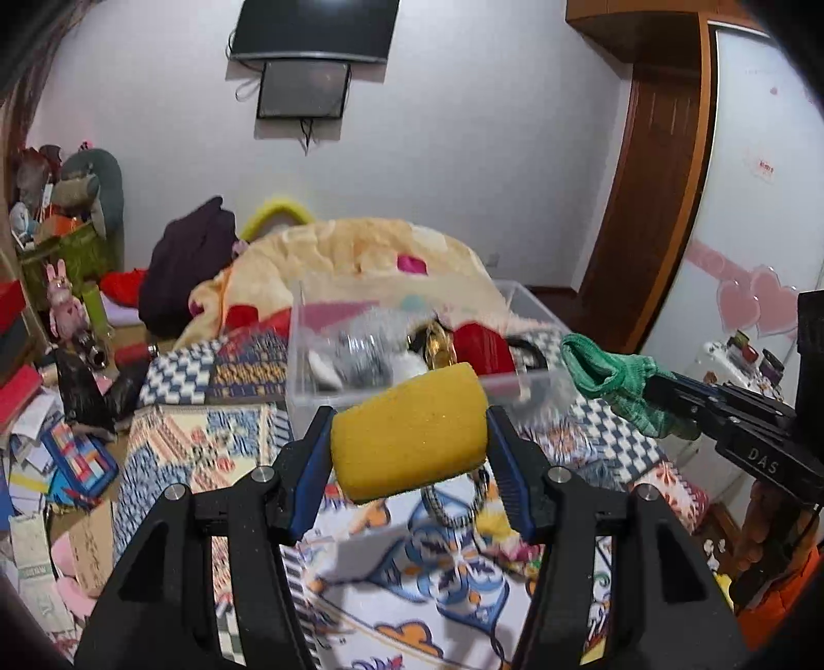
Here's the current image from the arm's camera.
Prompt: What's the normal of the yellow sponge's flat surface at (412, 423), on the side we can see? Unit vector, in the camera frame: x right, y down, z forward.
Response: [0.07, -0.64, -0.77]

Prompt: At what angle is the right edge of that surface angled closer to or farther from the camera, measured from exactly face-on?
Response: 5 degrees farther

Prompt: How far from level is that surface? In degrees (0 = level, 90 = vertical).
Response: 16 degrees

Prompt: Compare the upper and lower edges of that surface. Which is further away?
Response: upper

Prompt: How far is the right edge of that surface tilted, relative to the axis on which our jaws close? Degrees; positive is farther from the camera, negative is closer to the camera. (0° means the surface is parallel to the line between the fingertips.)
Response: 4

